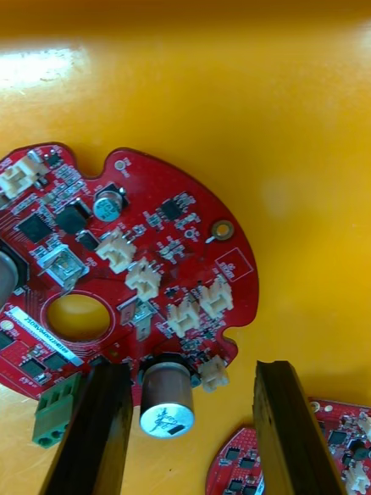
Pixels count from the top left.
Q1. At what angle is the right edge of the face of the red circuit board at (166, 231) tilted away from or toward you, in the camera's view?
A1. 9° away.

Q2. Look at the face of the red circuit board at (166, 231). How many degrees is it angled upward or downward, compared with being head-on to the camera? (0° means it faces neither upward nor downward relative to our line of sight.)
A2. 22° down.

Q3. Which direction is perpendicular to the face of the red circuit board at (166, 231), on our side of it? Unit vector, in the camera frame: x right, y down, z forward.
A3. x=0.19, y=0.42, z=-0.89

